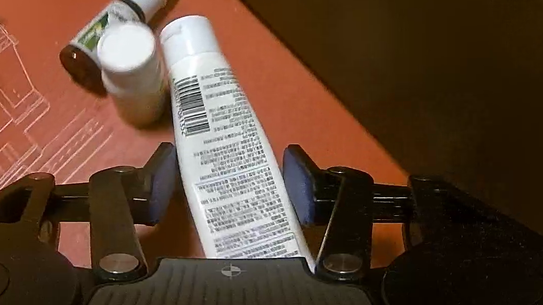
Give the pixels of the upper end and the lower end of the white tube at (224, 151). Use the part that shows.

(182, 17) and (269, 283)

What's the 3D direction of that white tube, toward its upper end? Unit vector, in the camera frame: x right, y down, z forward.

(-0.34, -0.83, 0.45)

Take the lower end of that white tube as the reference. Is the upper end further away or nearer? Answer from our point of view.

Further away

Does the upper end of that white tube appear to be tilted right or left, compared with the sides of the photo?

Left

